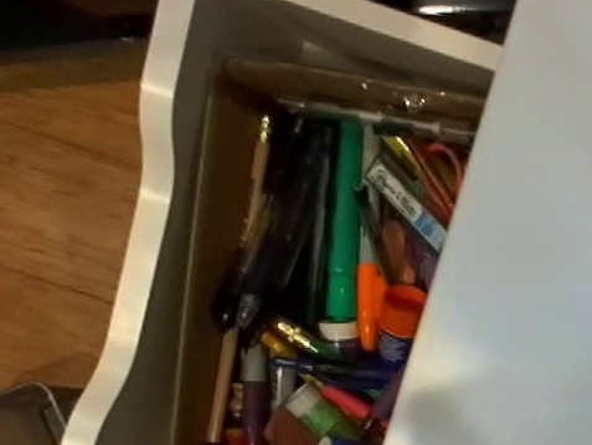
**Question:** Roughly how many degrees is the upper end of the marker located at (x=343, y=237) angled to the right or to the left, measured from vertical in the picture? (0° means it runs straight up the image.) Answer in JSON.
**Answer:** {"direction": "right", "degrees": 2}

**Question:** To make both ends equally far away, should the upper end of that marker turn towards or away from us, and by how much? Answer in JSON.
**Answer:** {"turn": "away", "degrees": 1}

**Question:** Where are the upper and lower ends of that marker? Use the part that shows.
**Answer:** (x=347, y=121) and (x=339, y=347)

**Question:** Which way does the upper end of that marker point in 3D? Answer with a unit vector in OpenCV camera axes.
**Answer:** [0.06, -1.00, -0.01]

